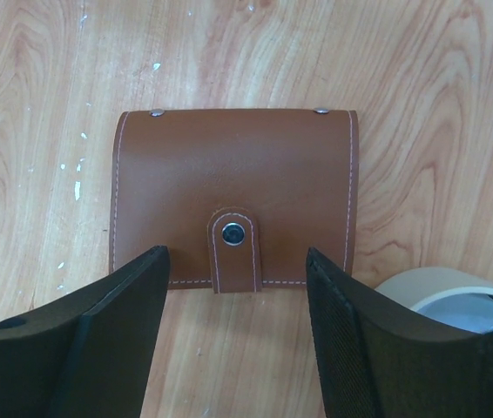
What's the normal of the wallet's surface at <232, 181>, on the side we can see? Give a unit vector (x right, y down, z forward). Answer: (0.02, 0.05, -1.00)
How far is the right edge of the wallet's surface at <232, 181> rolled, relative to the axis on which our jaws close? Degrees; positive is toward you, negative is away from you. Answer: -2
